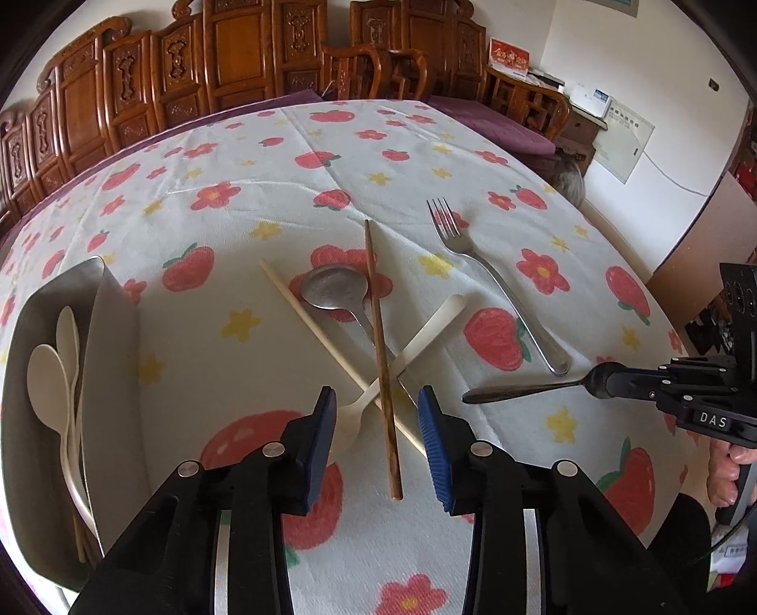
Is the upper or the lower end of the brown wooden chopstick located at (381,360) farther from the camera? Upper
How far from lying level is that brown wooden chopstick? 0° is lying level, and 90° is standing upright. 1°
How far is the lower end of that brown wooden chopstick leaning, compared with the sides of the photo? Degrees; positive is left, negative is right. -6
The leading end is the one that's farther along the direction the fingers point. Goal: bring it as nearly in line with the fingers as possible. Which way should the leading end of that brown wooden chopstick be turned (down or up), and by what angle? Turn it 41° down
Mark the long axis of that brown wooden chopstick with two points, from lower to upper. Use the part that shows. (397,500) and (365,219)
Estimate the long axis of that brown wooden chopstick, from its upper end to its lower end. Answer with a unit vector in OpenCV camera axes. [0.10, 0.80, -0.59]
